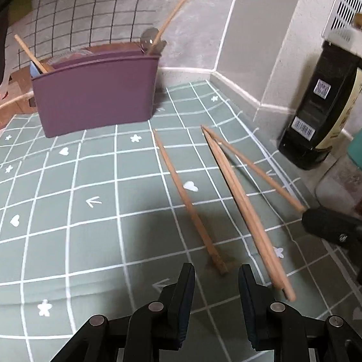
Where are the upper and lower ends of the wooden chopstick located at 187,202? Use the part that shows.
153,129 and 224,274
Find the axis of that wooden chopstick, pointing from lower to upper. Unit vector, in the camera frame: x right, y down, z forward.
x=-0.34, y=-0.67, z=0.66
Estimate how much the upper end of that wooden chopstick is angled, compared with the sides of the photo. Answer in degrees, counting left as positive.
26
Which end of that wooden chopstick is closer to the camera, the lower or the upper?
Lower
